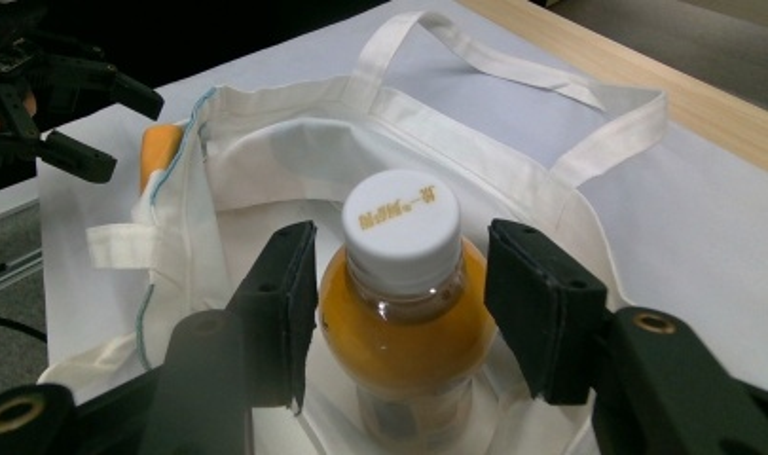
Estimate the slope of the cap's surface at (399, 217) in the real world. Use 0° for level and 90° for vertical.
1 degree
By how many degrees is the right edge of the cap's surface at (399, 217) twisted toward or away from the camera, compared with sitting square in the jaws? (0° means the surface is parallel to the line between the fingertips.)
8 degrees toward
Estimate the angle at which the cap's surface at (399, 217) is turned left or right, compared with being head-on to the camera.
4 degrees left
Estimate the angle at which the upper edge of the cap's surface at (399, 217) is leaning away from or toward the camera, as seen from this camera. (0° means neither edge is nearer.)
37 degrees away
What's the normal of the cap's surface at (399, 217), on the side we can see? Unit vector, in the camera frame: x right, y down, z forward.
[-0.09, -0.58, -0.81]
